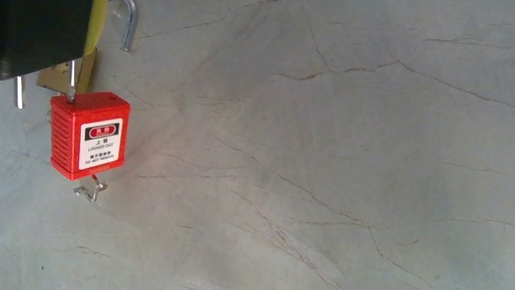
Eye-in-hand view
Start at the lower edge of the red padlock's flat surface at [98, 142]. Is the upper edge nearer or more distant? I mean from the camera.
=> nearer
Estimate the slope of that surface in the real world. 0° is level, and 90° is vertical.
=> 88 degrees
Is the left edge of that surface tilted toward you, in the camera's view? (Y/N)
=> Y
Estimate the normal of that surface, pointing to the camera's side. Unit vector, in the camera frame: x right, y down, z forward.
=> x=0.80, y=0.46, z=-0.39
